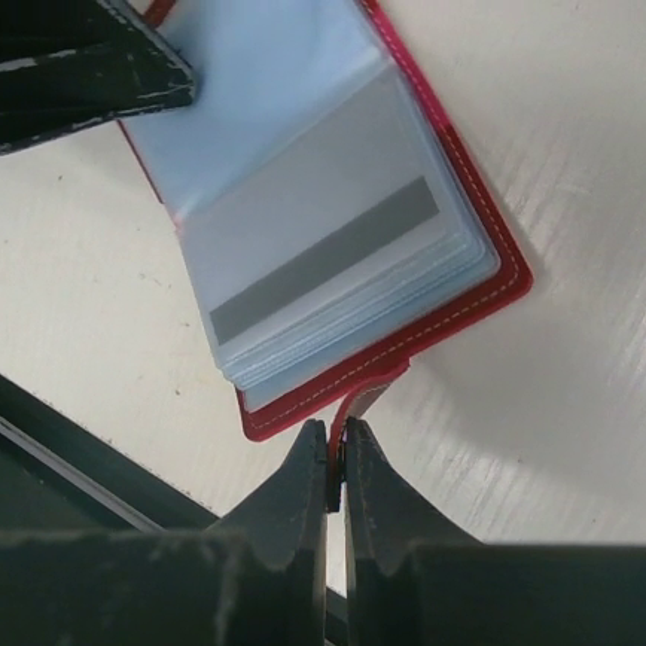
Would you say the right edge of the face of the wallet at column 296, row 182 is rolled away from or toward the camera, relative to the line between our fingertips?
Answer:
Toward.
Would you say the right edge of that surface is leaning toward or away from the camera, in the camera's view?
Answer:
Toward.
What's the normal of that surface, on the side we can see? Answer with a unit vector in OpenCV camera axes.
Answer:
x=-0.41, y=-0.01, z=-0.91
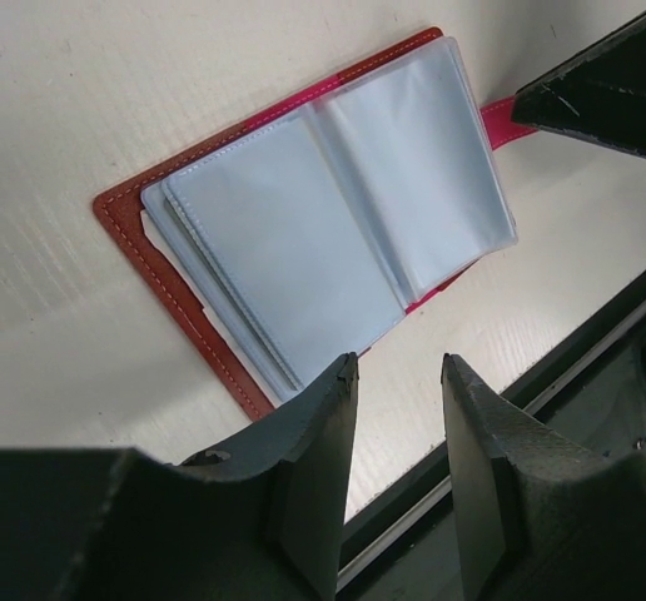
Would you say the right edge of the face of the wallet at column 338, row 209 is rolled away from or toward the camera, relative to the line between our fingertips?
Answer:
Away.
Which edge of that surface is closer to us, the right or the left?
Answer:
Left.
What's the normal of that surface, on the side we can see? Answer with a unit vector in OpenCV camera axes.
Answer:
x=0.42, y=0.15, z=-0.90
